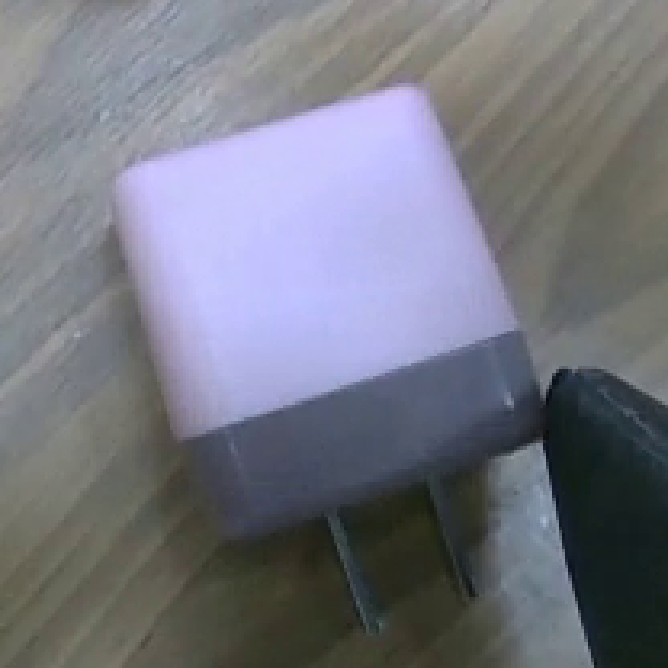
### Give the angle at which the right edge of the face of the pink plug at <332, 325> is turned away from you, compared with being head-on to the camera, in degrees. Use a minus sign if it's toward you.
9

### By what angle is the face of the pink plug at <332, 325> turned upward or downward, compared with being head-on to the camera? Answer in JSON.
{"direction": "up", "degrees": 6}

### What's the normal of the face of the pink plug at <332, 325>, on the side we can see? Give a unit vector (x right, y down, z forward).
[0.15, -0.09, -0.98]

